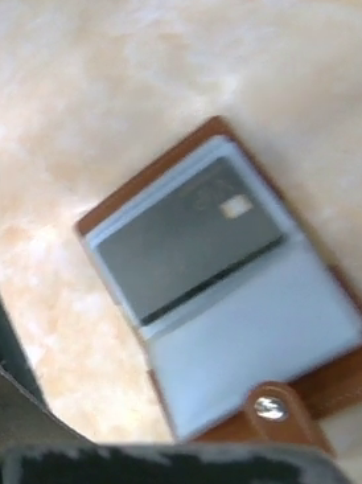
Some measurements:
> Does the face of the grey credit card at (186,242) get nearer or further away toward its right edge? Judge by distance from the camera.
nearer
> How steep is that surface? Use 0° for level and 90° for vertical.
2 deg
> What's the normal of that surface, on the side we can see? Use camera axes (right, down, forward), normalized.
(-0.33, -0.09, -0.94)
